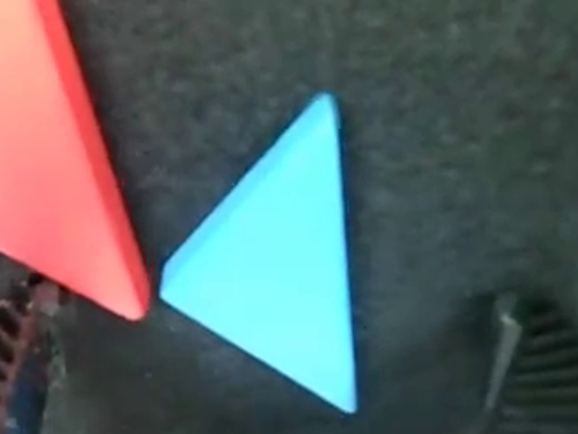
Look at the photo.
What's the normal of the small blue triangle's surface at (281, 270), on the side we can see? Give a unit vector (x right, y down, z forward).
x=0.08, y=0.49, z=-0.87
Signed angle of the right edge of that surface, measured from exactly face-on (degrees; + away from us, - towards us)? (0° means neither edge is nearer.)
5
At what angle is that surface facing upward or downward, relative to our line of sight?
33 degrees down.
